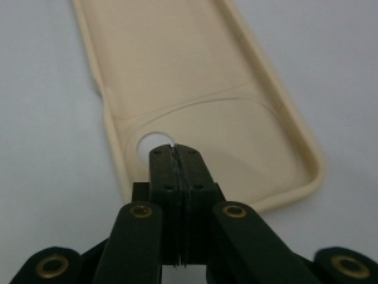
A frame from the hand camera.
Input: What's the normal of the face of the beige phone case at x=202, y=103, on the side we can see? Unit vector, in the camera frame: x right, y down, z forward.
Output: [0.07, -0.39, -0.92]
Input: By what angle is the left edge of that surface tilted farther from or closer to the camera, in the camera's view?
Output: 7° closer to the camera
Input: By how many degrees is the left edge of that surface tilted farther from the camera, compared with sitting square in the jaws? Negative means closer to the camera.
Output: 4
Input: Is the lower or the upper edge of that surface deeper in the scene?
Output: The upper edge
